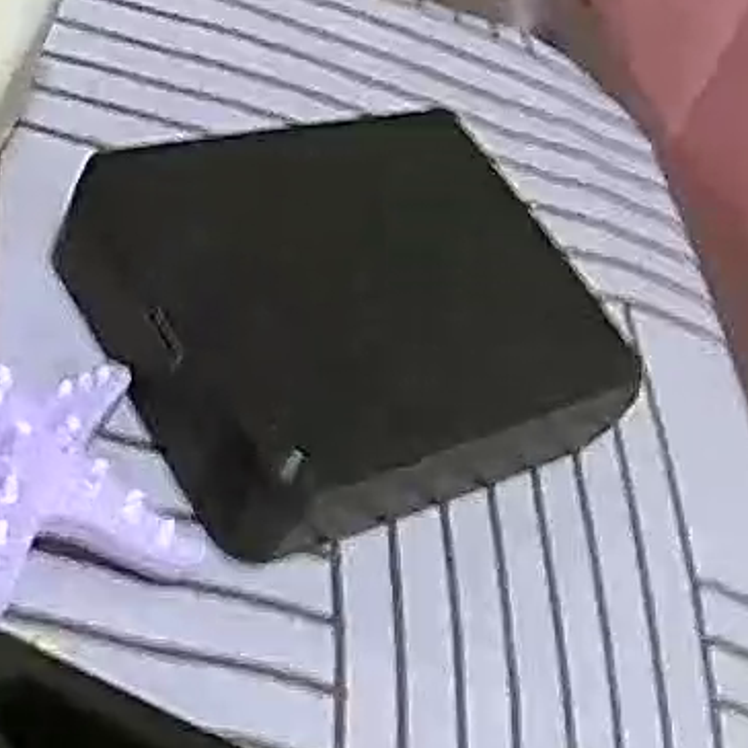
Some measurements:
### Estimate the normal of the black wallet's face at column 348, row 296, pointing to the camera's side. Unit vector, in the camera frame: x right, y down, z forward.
[0.49, -0.62, -0.61]

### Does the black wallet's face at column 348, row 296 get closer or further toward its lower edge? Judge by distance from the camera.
closer

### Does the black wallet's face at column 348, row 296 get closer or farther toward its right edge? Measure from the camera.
farther

